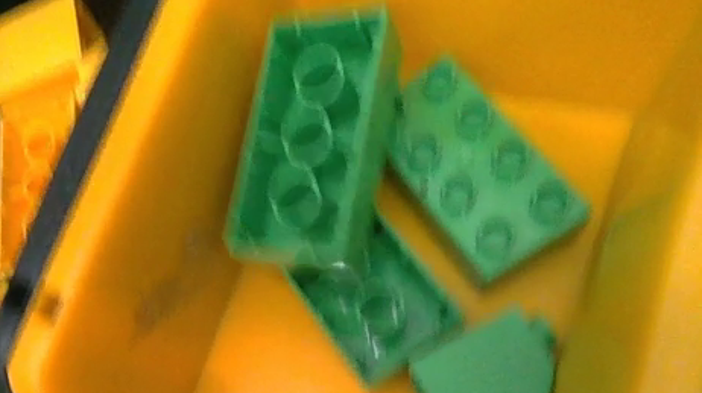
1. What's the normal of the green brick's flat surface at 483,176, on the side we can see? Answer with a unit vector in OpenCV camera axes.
(-0.15, -0.39, -0.91)
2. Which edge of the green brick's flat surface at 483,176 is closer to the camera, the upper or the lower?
Lower.
